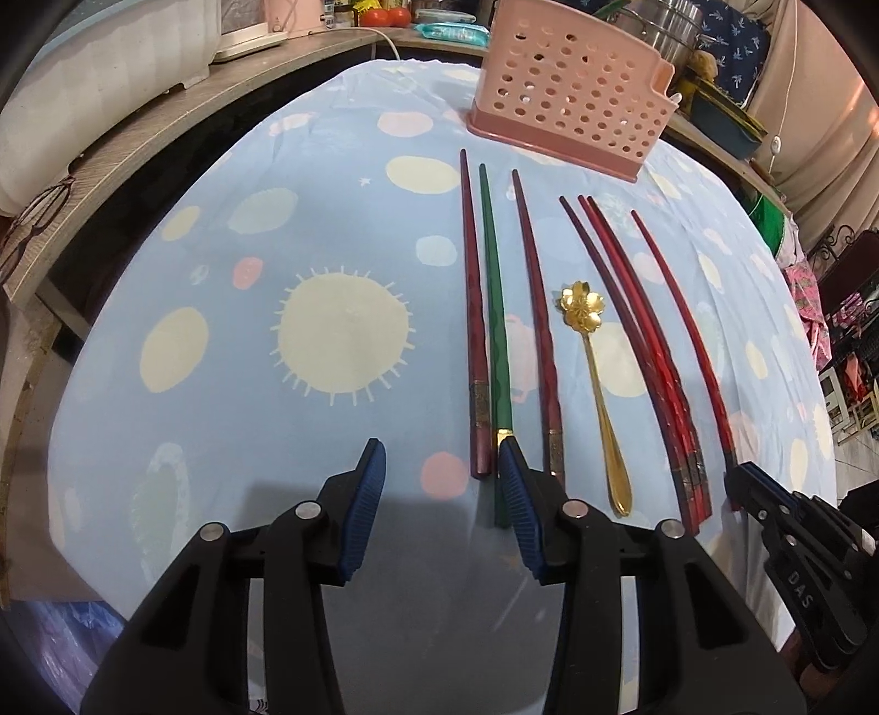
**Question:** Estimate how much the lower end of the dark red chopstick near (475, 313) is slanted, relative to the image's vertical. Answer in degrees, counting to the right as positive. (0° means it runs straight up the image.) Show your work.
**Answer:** Ends: lower (481, 478); upper (462, 149)
Result: 3

